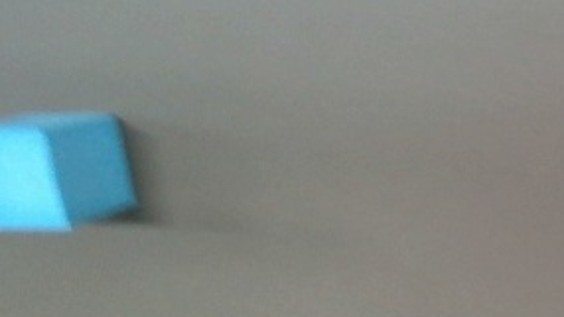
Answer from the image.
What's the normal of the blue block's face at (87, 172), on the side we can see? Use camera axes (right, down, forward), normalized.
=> x=0.87, y=-0.05, z=-0.49
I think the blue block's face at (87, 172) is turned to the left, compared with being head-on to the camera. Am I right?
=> Nope
